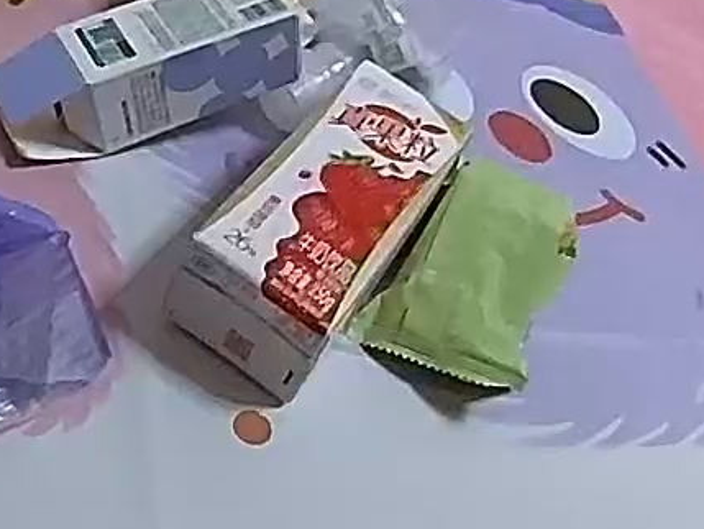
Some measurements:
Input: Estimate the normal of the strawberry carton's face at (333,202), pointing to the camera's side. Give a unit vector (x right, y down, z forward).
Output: [0.39, -0.63, -0.67]
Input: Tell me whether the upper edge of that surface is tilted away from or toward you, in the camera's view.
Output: away from me
